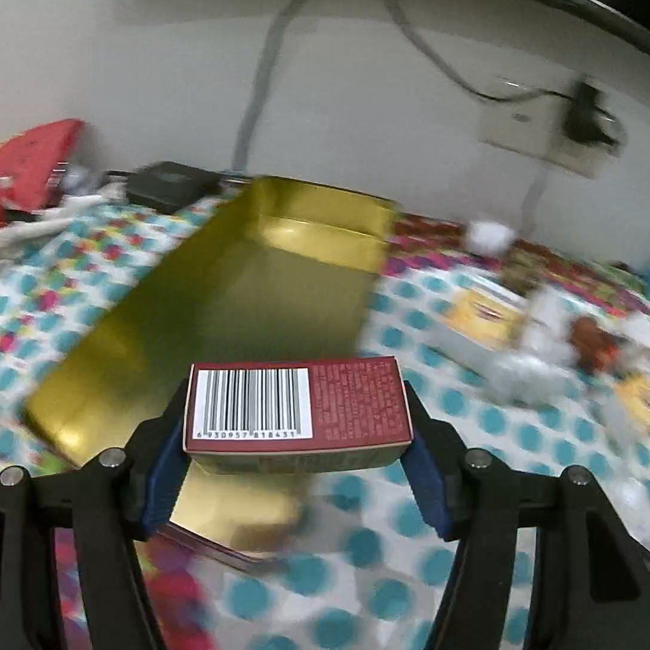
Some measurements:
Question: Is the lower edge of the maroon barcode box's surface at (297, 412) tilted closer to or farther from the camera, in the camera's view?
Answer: Closer

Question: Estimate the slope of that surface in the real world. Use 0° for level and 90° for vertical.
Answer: 10 degrees

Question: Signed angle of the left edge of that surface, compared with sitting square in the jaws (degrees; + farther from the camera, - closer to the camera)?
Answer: 1

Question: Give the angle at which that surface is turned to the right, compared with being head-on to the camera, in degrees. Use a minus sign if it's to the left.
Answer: 0

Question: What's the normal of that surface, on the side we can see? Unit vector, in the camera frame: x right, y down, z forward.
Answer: x=0.06, y=-0.57, z=-0.82

